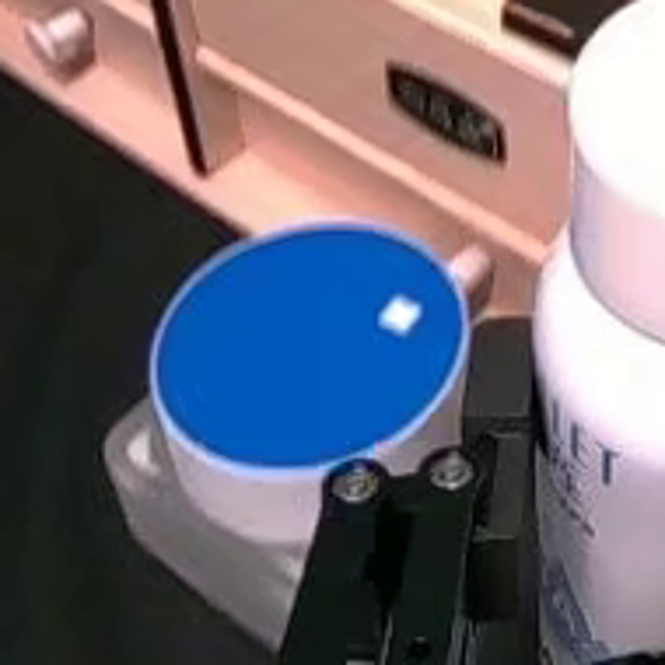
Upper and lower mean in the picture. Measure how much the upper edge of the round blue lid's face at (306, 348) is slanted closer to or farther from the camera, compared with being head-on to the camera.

41 deg farther from the camera

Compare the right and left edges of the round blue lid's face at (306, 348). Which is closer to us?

the right edge

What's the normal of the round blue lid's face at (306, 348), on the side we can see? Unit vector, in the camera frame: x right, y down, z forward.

x=-0.17, y=-0.65, z=-0.74

